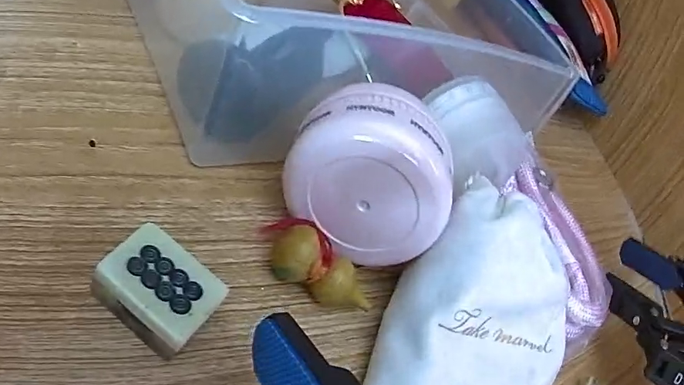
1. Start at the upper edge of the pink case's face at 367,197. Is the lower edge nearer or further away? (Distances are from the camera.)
Further away.
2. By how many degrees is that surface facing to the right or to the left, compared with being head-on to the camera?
12 degrees left.
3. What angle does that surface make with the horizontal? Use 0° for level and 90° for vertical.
89 degrees.
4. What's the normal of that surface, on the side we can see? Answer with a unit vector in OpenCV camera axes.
(-0.20, 0.61, -0.76)
